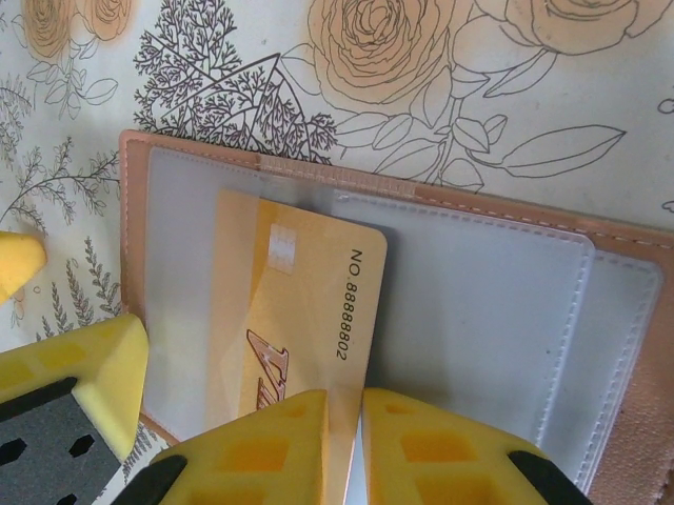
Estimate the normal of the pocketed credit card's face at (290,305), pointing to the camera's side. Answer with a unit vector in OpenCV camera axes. (-0.60, 0.09, -0.79)
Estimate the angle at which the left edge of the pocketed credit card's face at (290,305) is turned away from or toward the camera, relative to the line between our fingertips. away by 37 deg
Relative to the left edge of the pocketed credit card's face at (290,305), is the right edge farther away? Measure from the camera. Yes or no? no
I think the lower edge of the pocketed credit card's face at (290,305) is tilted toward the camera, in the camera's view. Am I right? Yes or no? no
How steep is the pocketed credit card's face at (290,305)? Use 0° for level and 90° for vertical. 6 deg
